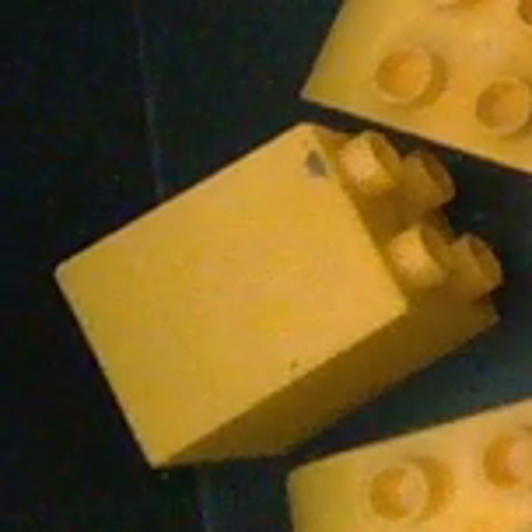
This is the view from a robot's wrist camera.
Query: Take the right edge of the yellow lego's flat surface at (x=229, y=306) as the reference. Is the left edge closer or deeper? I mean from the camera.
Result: deeper
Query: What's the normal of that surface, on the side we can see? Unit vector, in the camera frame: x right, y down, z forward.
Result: [-0.49, -0.11, -0.87]
